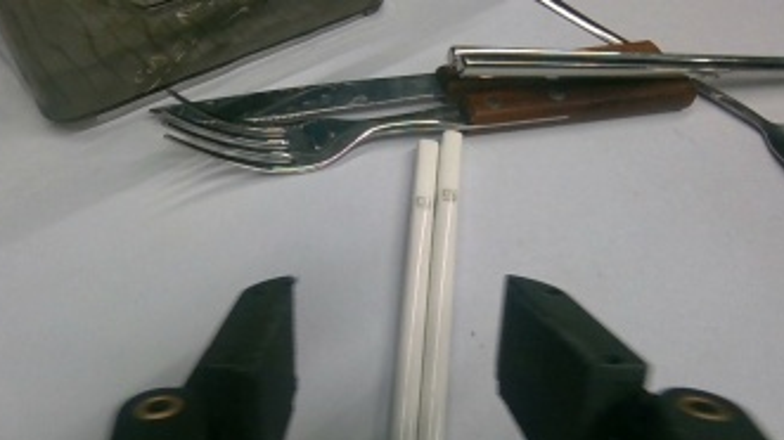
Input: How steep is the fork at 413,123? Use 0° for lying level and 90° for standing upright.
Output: 3 degrees
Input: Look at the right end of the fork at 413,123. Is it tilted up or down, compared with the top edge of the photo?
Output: up
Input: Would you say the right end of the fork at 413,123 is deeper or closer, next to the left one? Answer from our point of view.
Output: deeper
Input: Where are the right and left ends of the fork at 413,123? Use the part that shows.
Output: 694,79 and 170,162
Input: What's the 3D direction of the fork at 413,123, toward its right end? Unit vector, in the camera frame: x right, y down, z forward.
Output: [0.96, -0.17, 0.24]
